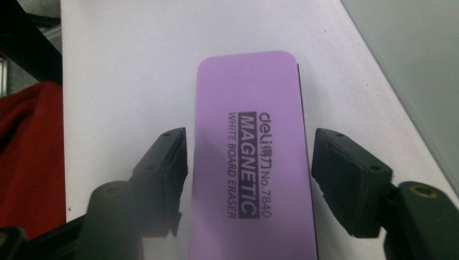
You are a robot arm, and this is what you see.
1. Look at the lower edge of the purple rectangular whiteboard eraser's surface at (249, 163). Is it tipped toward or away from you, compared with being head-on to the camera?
Toward me.
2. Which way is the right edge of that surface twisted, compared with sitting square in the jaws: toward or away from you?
Toward me.
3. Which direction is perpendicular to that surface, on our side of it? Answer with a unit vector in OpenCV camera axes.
x=-0.15, y=-0.30, z=-0.94
